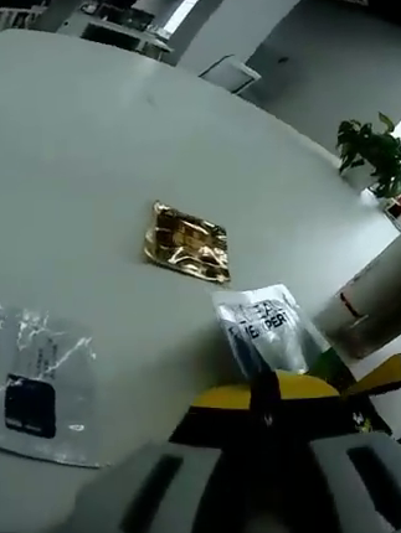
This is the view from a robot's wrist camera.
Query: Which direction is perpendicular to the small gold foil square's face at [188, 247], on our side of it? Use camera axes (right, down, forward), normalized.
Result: x=0.43, y=-0.62, z=-0.65
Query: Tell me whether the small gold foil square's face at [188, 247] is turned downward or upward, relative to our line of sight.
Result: up
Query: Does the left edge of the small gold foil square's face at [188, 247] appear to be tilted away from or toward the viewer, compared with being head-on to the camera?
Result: toward
